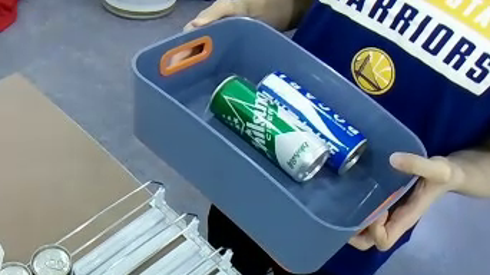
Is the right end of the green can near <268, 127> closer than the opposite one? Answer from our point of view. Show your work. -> Ends: right <318, 170>; left <217, 87>
Axis, left to right (right, down, forward): (0.72, 0.62, -0.30)
Result: Yes.
